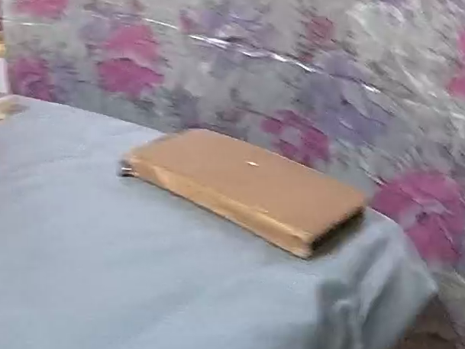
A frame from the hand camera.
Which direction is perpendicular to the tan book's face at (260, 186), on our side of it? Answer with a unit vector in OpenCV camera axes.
(0.03, -0.90, -0.44)
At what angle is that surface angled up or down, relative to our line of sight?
up by 63°
